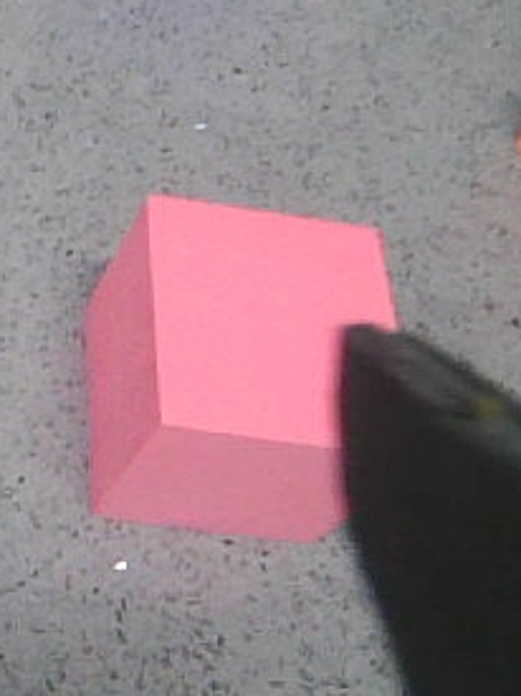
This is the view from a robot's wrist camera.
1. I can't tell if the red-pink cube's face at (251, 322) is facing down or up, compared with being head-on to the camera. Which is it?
Up.
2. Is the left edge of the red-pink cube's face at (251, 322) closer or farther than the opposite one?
Closer.
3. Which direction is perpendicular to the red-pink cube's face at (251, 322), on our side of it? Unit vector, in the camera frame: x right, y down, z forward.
(0.36, -0.44, -0.82)
